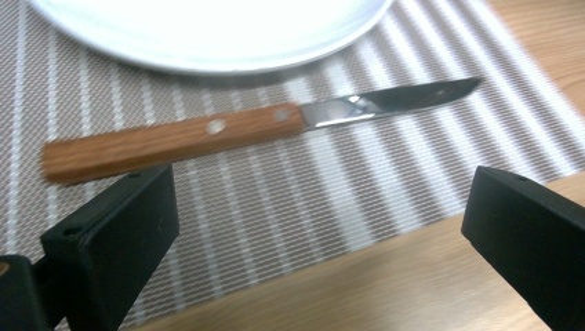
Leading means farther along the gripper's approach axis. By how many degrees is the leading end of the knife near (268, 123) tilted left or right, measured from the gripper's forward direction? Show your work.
Ends: right (481, 84); left (41, 166)
Axis, left to right (right, down, forward): (0.92, -0.22, 0.33)
Fingers: (0.00, -0.32, 0.95)
Result: 67 deg right.

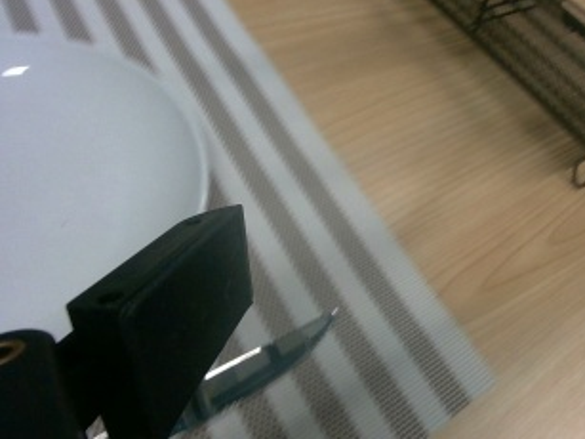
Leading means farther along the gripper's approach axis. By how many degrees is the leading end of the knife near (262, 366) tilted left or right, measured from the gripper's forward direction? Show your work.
Ends: right (339, 316); left (168, 426)
Axis, left to right (right, down, forward): (0.87, -0.44, 0.22)
Fingers: (0.25, -0.34, 0.91)
Result: 54 deg right.

